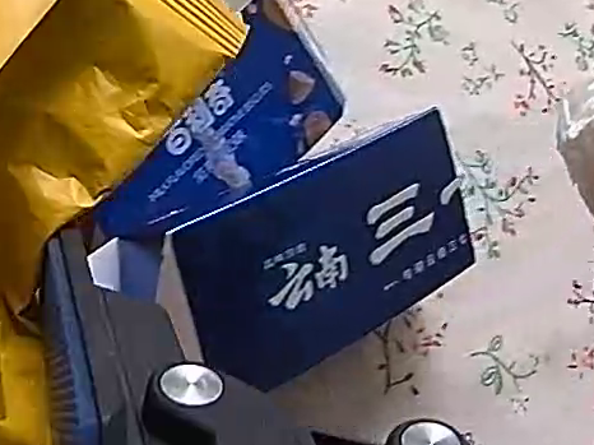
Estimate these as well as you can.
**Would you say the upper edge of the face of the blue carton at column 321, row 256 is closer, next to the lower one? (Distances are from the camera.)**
yes

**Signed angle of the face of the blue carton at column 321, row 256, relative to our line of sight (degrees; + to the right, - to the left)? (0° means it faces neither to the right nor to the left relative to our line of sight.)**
37

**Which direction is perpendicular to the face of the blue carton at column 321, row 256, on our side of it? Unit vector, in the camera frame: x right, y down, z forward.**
[0.57, 0.12, -0.81]

